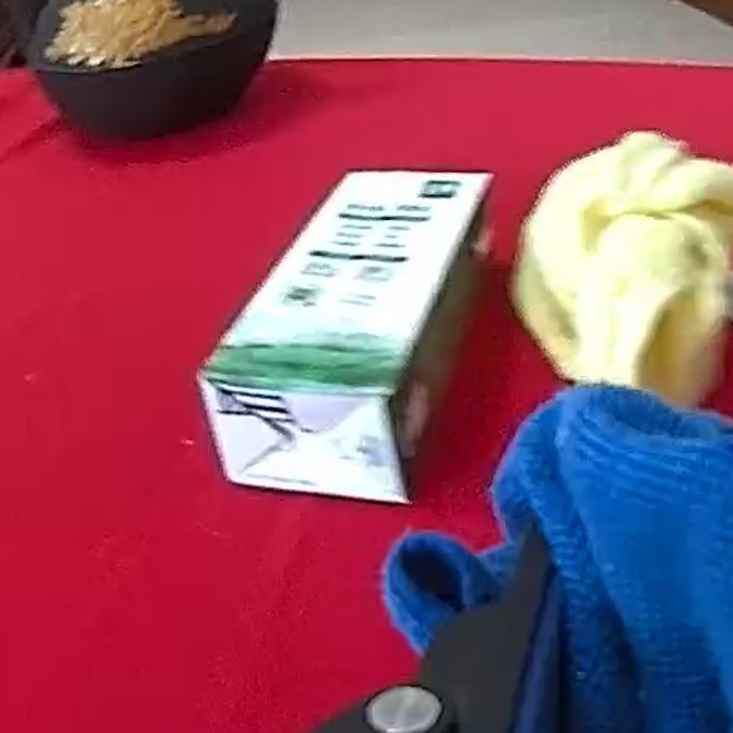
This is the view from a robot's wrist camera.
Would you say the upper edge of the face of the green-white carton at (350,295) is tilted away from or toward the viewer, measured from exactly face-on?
Away.
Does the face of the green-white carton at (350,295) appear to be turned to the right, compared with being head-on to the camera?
No.
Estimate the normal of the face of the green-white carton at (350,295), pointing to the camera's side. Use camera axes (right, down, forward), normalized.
x=-0.14, y=-0.81, z=-0.57
